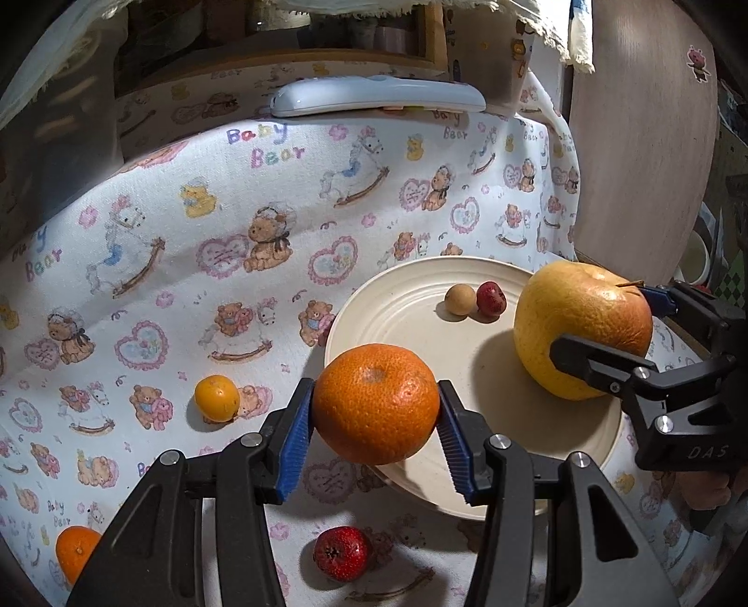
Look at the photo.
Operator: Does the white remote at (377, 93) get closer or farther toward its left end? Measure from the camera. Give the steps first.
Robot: Ends: left (268, 103); right (486, 102)
Axis, right to left (right, down, forward): x=-0.88, y=0.33, z=-0.34
Result: closer
